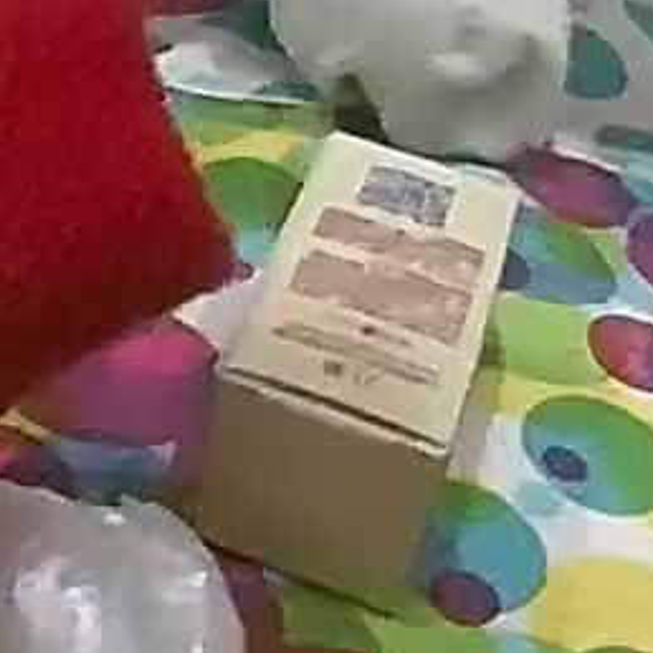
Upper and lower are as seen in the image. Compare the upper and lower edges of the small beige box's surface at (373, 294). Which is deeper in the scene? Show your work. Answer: Normal (right, down, forward): [0.19, -0.77, -0.61]
Result: The upper edge.
